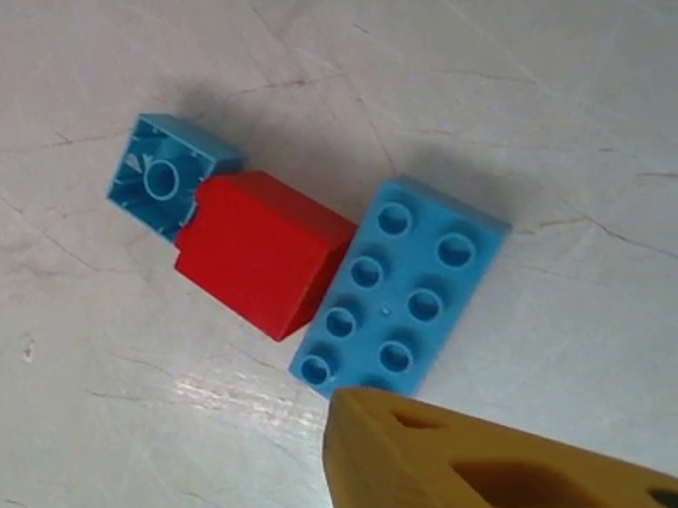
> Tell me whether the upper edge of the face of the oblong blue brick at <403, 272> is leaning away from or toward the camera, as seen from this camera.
toward
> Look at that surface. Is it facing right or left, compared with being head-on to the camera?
left
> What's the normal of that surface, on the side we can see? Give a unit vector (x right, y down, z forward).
(-0.31, 0.16, -0.94)
